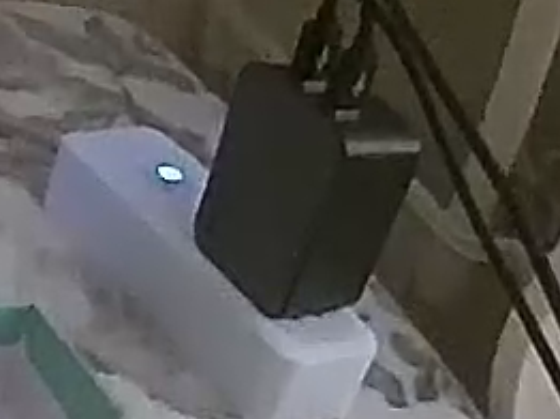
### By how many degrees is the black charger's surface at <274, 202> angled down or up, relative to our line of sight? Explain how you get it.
Normal (right, down, forward): (-0.65, 0.14, -0.75)
Result: Down by 10°

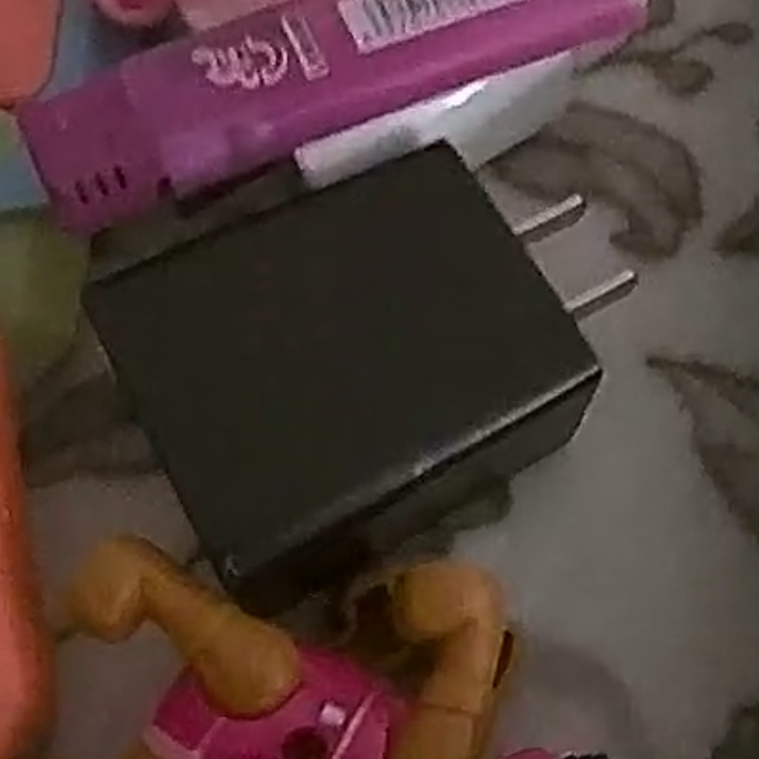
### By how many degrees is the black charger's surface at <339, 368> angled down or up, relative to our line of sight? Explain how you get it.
Normal (right, down, forward): (0.10, -0.37, -0.92)
Result: Up by 22°

